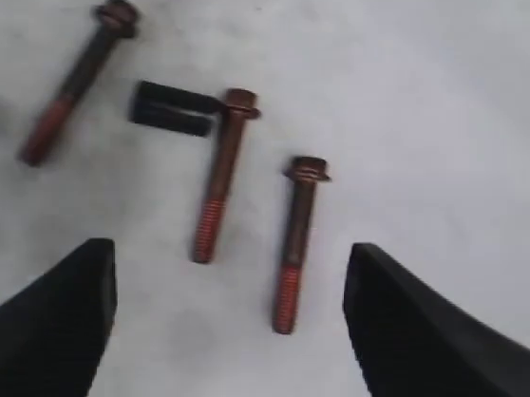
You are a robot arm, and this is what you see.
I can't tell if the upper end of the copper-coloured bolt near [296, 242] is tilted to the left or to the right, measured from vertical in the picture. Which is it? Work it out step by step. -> Ends: upper [309, 156]; lower [281, 333]
Result: To the right.
